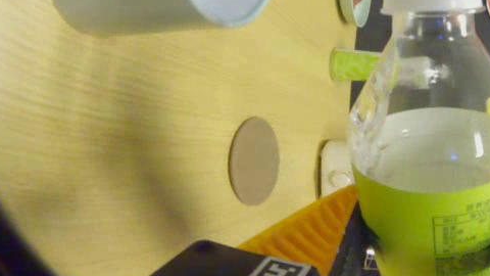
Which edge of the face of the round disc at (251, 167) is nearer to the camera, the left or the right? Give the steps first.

Normal (right, down, forward): (0.85, 0.10, -0.51)
Result: Left

